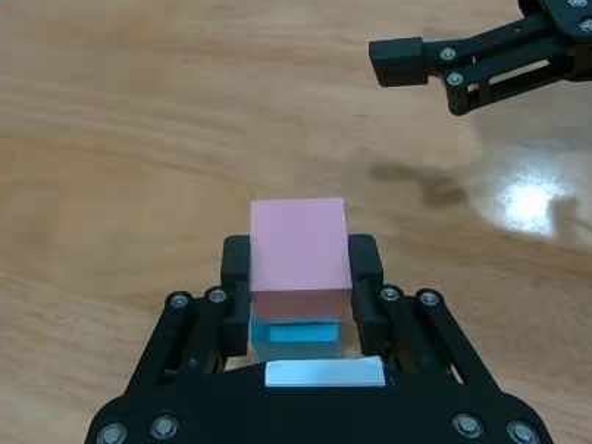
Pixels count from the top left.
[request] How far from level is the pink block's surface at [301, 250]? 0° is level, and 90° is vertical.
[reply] 3°
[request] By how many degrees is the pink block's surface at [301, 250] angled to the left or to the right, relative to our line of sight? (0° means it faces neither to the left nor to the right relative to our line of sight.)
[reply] 1° left
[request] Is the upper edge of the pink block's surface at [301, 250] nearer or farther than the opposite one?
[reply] farther
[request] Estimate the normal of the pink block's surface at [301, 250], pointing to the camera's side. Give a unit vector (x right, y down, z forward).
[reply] (-0.03, -0.45, -0.89)
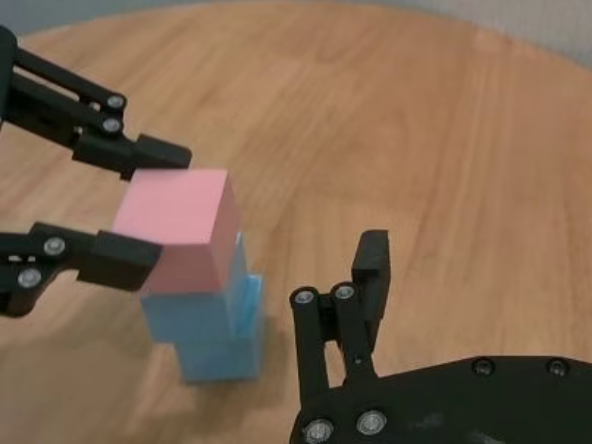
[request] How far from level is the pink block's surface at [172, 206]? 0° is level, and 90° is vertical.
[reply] 8°
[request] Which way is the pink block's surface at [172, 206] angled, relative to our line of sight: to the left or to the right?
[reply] left
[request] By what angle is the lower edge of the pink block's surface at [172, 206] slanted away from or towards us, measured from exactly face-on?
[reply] 37° towards
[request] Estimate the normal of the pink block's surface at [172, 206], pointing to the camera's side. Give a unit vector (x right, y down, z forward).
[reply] (-0.08, -0.56, -0.82)
